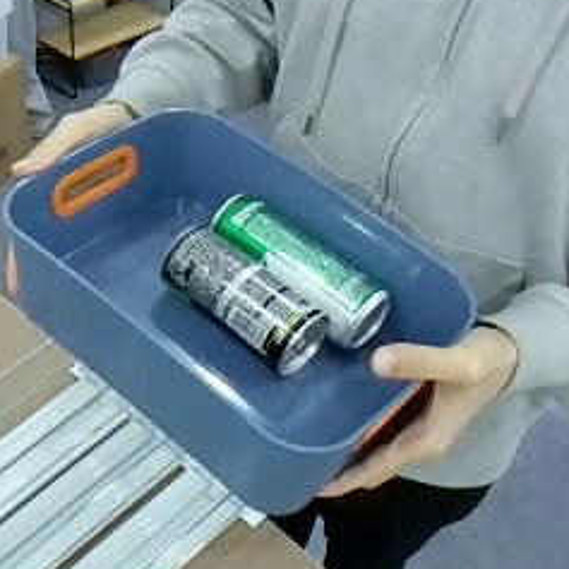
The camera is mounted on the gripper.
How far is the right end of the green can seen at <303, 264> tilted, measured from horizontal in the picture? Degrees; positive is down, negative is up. 39
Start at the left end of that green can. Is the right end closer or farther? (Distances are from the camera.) Closer.
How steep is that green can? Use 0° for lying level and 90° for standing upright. 3 degrees.
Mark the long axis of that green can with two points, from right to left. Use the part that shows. <380, 328> and <224, 203>
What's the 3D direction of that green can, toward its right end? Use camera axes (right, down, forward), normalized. x=0.72, y=0.60, z=-0.35
